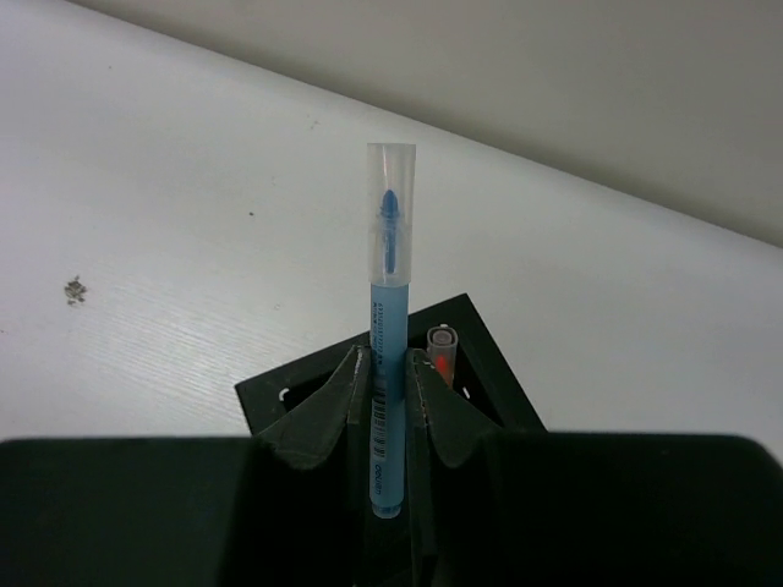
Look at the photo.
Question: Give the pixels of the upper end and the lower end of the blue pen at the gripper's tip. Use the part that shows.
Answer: (393, 143) and (385, 517)

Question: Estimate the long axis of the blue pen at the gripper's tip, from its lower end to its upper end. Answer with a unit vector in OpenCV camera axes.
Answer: [0.02, -0.99, -0.10]

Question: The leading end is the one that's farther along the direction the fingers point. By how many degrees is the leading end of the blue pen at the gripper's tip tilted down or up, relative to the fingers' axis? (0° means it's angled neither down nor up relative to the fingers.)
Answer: 47° up

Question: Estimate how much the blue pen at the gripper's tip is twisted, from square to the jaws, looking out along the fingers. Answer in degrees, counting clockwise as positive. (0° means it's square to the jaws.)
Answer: 2

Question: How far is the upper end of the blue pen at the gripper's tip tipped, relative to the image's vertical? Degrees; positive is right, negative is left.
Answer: 1

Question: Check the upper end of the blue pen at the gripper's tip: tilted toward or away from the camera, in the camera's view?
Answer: toward the camera

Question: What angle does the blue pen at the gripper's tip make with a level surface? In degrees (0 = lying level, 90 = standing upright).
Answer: 32°

